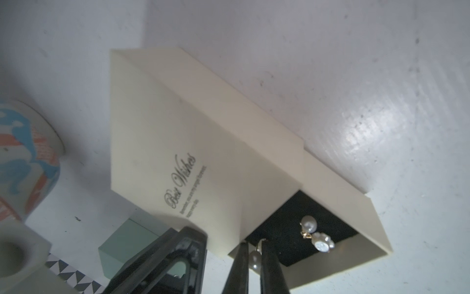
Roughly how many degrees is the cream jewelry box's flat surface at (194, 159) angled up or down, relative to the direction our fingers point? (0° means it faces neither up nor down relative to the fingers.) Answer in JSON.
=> {"direction": "down", "degrees": 4}
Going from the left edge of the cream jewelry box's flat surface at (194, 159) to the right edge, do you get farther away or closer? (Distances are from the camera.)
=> closer
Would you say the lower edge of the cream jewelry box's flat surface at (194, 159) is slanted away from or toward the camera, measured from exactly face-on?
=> away
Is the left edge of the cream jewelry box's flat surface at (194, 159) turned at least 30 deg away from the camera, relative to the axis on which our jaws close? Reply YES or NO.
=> NO
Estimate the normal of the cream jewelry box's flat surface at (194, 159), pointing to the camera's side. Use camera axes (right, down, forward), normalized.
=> (-0.26, 0.47, -0.84)
